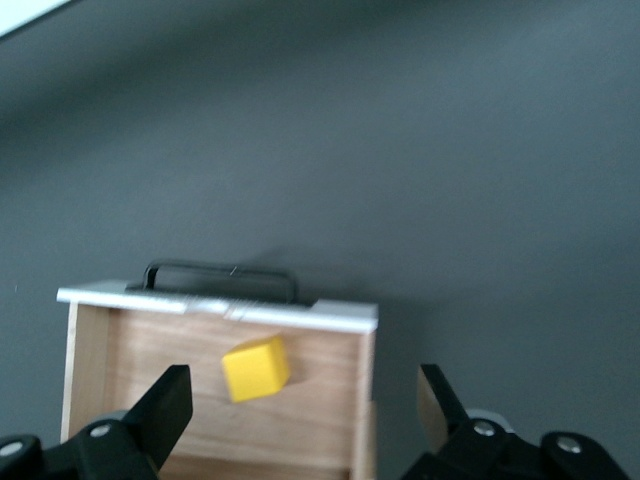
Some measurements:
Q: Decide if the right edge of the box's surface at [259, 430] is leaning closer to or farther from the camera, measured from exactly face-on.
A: closer
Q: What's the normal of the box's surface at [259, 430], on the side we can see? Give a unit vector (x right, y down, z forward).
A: [-0.11, 0.07, -0.99]
